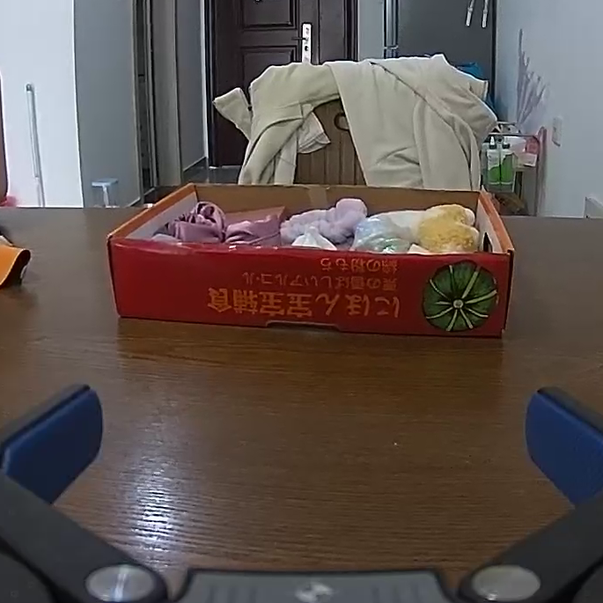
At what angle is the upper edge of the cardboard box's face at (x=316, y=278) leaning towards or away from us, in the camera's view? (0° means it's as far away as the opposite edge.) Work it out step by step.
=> Normal (right, down, forward): [-0.15, 0.42, -0.90]
Result: 23° towards us
